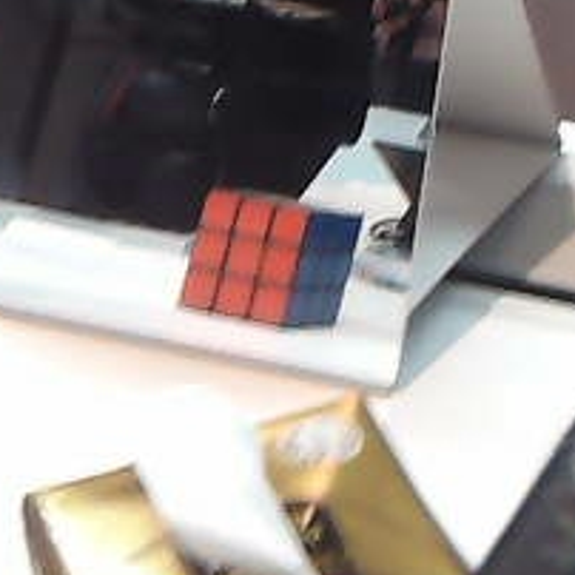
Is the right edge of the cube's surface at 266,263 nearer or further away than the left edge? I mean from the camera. nearer
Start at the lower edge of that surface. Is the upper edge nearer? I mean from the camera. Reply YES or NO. YES
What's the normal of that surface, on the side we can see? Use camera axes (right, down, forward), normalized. x=-0.44, y=0.24, z=-0.86
